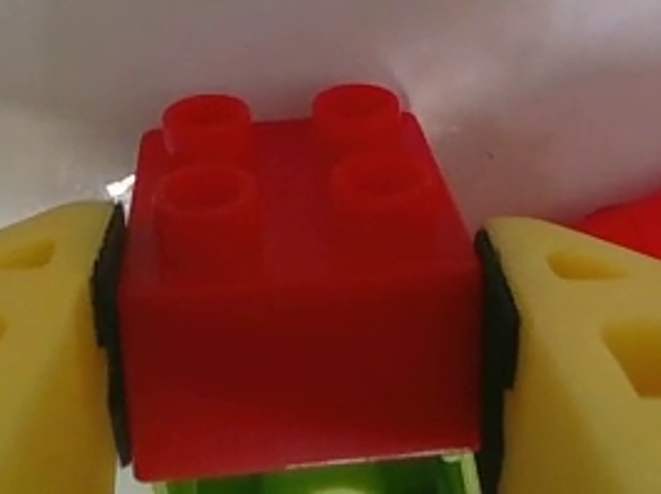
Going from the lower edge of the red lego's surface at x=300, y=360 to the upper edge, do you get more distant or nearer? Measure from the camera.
Nearer

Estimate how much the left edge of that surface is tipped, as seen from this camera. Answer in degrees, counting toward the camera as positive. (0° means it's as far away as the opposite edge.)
5

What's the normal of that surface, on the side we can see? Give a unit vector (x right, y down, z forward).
[0.09, 0.50, -0.86]

